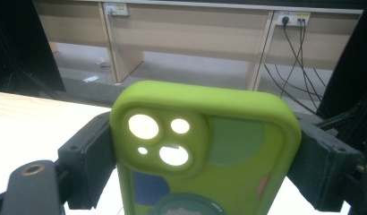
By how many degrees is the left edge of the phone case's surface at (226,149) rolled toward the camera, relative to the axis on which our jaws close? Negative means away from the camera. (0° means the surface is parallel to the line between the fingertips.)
-6
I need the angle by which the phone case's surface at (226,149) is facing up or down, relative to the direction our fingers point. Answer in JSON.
{"direction": "down", "degrees": 5}
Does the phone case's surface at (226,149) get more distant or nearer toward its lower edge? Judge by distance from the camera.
more distant
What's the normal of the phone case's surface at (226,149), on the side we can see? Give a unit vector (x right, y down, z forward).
(-0.08, 0.39, -0.92)
